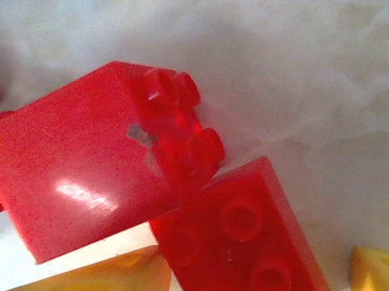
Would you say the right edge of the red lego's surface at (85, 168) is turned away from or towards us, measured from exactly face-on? Towards.
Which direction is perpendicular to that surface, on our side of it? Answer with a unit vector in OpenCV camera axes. [-0.28, 0.15, -0.95]
